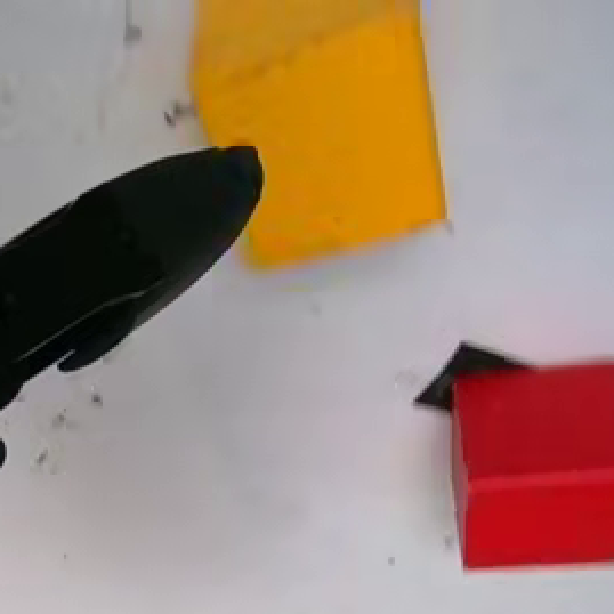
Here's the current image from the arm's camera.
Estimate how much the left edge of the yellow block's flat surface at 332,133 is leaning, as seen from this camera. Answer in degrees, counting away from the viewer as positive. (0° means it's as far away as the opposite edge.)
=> -1
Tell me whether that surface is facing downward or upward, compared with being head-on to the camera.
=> down
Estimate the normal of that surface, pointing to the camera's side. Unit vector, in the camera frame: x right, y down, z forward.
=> x=0.00, y=0.54, z=-0.84
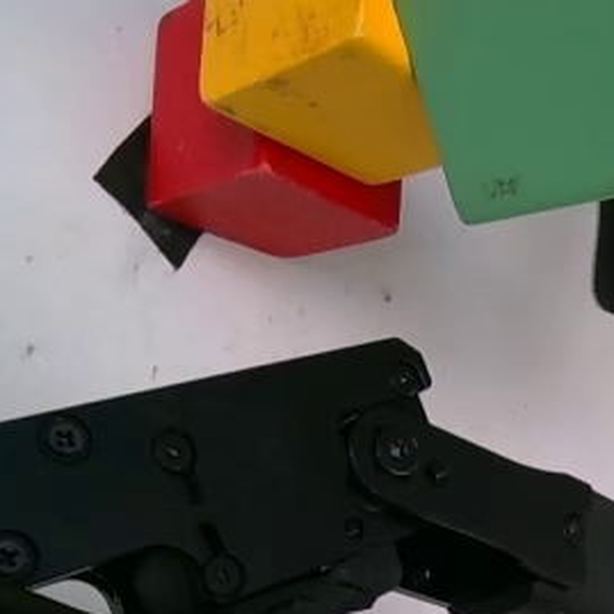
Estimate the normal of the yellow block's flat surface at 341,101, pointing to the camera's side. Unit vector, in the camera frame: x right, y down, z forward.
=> x=-0.08, y=0.96, z=-0.27
